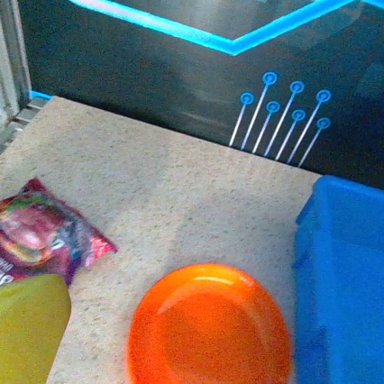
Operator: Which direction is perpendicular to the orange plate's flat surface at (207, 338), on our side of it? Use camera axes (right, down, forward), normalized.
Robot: (0.17, -0.58, -0.80)
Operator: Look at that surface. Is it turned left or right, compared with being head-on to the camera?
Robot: Right
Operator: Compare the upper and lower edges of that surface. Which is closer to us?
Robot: The lower edge
